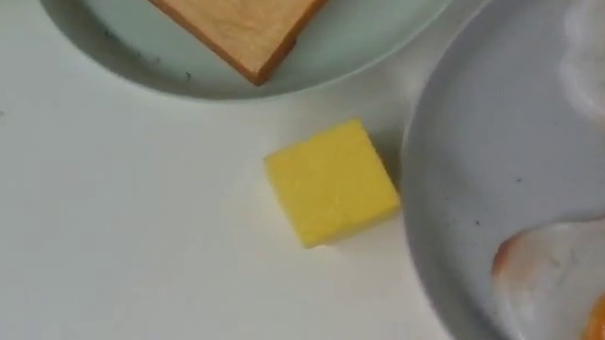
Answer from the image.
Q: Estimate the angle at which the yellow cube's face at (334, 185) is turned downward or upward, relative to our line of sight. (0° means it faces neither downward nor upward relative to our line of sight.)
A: up by 10°
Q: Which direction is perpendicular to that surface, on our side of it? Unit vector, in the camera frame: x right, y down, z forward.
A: (-0.02, -0.19, -0.98)
